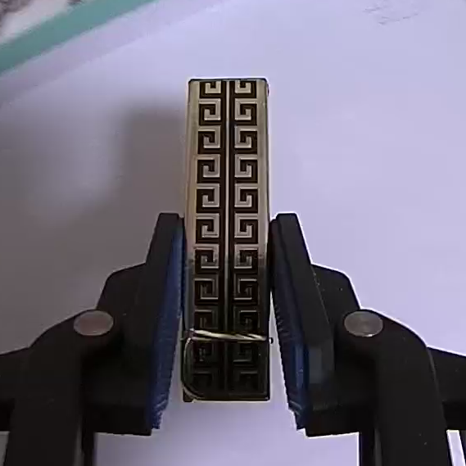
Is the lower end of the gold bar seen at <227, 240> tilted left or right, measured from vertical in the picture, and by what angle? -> 2° left
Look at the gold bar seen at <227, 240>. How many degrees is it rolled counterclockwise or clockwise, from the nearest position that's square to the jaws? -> 2° clockwise
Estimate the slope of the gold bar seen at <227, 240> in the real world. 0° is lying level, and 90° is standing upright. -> 9°
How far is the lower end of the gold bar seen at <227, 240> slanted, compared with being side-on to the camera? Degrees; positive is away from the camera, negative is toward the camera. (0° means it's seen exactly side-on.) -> -4
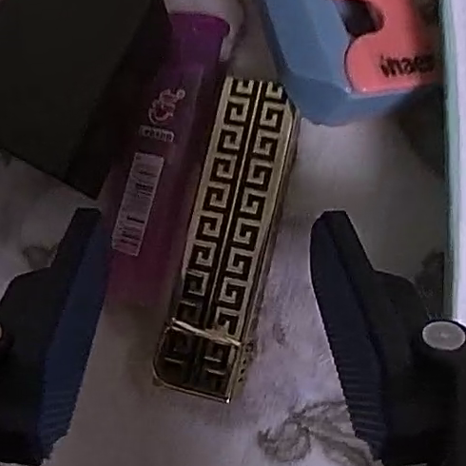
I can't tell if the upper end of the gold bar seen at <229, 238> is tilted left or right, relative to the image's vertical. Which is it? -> right
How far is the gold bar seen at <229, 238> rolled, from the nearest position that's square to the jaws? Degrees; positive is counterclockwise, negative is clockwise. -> -15
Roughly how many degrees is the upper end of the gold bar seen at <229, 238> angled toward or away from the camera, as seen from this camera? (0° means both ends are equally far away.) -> 3° away
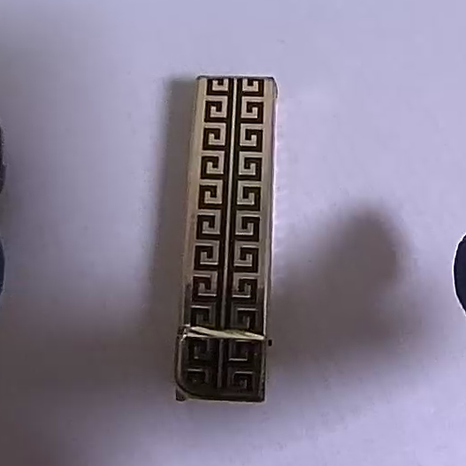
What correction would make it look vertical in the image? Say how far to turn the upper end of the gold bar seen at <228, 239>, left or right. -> turn it 2° left
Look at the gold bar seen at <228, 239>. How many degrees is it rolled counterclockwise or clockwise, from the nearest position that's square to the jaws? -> 3° clockwise
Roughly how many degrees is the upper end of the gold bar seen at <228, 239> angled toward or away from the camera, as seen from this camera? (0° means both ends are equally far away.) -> 11° away
